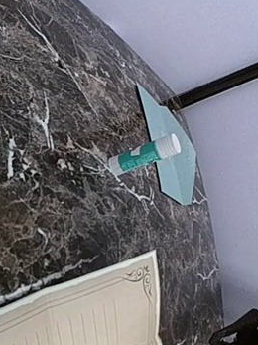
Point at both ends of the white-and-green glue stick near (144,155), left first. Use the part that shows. (109,168) and (179,142)
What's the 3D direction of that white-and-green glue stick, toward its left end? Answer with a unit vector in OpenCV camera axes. x=-0.86, y=0.30, z=0.41
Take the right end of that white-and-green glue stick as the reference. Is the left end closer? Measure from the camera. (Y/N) N
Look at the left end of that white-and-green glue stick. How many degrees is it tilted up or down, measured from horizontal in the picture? Down by 20 degrees
